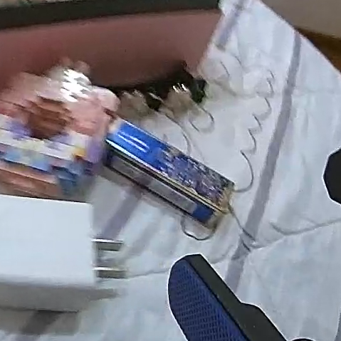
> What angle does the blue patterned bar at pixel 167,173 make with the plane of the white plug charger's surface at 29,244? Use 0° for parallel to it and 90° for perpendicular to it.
0 degrees
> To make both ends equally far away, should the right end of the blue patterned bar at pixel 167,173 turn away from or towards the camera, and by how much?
turn it 1 degree towards the camera
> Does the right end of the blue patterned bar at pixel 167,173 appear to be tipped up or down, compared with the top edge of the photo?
down
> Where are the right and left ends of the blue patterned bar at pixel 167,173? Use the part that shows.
228,211 and 105,136
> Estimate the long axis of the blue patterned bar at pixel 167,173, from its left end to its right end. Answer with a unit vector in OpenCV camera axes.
x=0.86, y=0.51, z=0.01
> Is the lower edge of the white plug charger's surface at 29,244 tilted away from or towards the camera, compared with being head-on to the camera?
towards the camera
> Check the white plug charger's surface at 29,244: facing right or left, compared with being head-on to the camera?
right
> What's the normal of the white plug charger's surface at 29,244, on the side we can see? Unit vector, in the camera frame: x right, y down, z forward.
x=0.38, y=-0.62, z=-0.69
